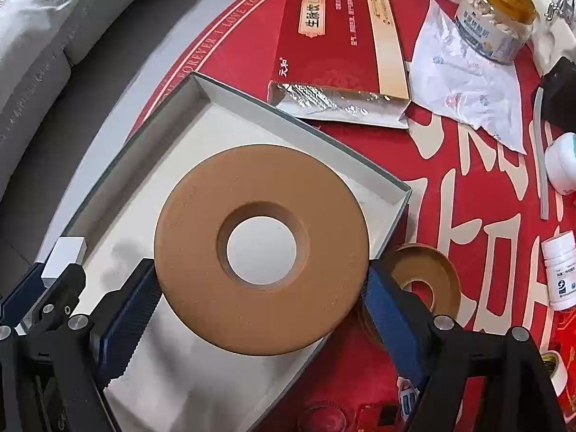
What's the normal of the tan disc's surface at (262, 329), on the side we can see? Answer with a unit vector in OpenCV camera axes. x=0.11, y=-0.23, z=-0.97
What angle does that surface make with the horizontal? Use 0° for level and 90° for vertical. 6°
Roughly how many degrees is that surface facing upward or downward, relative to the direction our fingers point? 35° upward
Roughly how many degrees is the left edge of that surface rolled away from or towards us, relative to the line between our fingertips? 1° towards us
